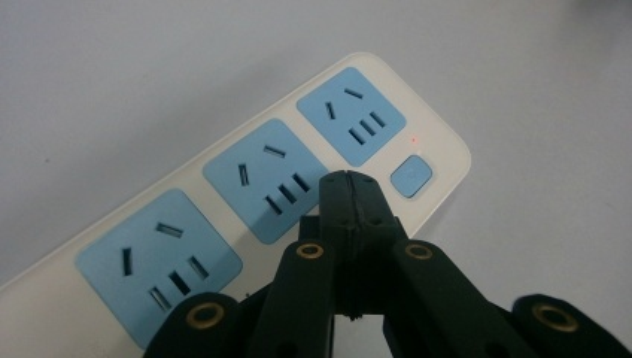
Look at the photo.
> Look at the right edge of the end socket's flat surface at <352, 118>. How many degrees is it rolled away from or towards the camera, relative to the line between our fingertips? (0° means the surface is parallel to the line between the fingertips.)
away by 14°
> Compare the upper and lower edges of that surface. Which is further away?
upper
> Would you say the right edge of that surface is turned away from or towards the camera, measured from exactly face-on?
away
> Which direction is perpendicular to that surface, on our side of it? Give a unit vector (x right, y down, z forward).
x=0.25, y=-0.35, z=-0.90
